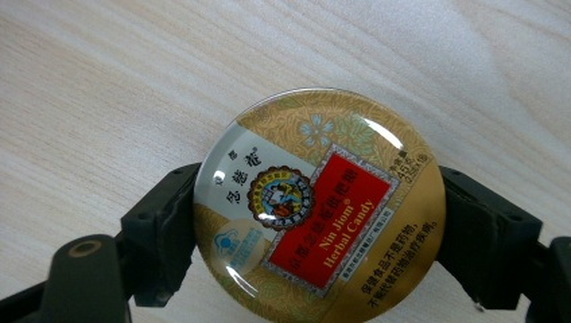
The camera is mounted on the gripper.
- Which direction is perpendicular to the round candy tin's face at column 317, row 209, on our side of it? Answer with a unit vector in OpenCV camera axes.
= [-0.04, 0.17, -0.98]
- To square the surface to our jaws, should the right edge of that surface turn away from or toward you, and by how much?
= Turn it away from me by 2 deg.
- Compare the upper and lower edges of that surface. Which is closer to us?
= Upper.
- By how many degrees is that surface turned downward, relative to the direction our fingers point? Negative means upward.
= -8
